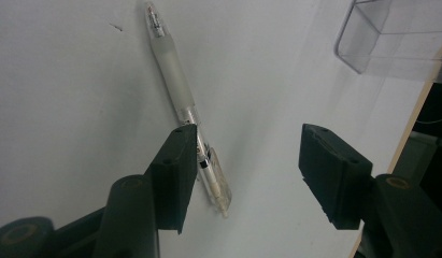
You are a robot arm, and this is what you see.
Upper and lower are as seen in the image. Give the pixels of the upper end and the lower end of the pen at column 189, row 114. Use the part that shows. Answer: column 147, row 2 and column 227, row 216
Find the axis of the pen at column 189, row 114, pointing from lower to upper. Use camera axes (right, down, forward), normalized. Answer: [-0.26, -0.85, -0.46]
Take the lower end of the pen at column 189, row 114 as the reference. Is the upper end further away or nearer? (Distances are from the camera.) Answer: Nearer
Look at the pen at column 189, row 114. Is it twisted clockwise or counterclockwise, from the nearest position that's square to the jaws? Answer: CCW
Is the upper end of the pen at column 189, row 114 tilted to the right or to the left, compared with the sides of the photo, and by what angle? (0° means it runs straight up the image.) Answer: 20 degrees left
